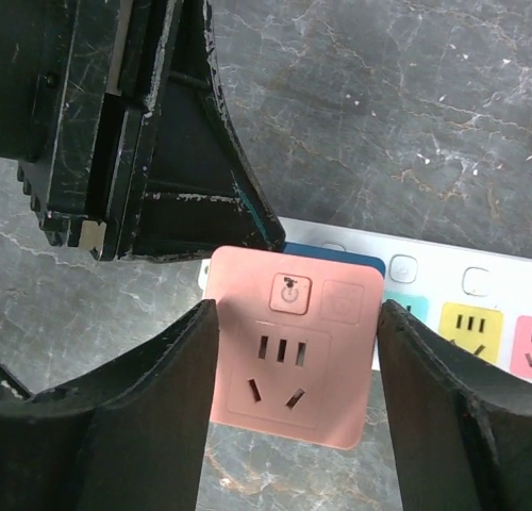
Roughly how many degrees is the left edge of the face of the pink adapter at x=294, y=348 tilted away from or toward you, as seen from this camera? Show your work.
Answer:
Normal (right, down, forward): [-0.18, -0.04, -0.98]
Result: 7° away
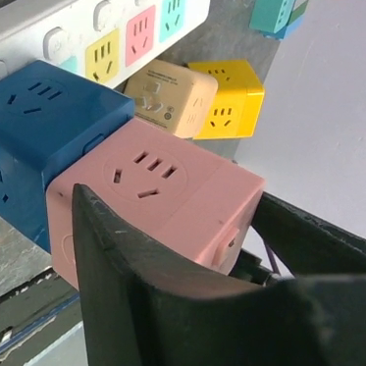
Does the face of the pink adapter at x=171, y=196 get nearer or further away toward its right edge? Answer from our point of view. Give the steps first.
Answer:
Normal (right, down, forward): [0.16, -0.68, -0.72]
Result: further away
